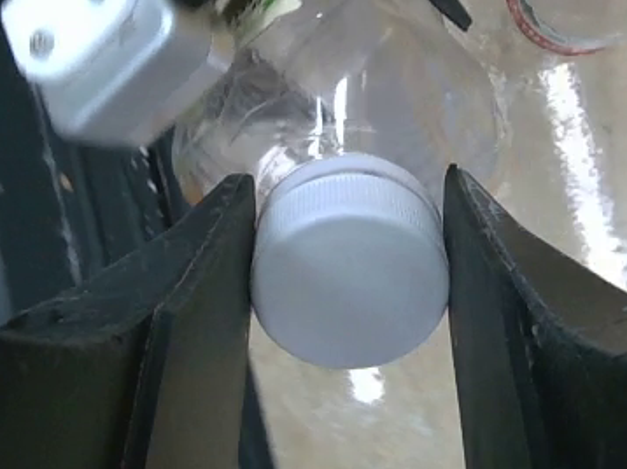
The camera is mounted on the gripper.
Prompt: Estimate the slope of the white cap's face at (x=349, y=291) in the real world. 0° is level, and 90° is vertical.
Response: 26°

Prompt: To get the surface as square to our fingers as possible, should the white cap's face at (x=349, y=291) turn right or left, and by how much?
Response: turn it left by 4°

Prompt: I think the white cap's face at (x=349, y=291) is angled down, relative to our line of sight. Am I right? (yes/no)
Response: yes

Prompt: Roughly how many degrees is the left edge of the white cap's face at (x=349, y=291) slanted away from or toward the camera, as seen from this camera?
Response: toward by 4°

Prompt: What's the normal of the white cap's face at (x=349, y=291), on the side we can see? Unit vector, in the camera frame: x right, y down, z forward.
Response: (0.00, 0.56, -0.83)

